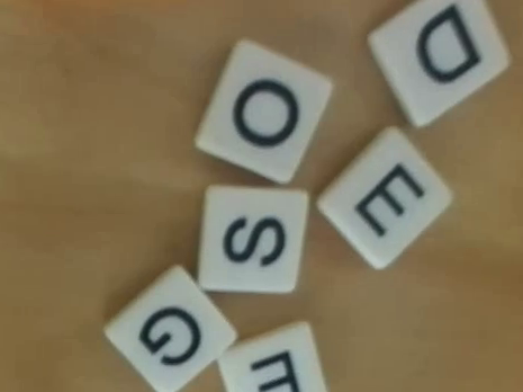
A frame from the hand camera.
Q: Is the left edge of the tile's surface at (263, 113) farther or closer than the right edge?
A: closer
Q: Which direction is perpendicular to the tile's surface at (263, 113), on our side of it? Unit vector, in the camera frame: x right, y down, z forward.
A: x=0.29, y=0.10, z=-0.95
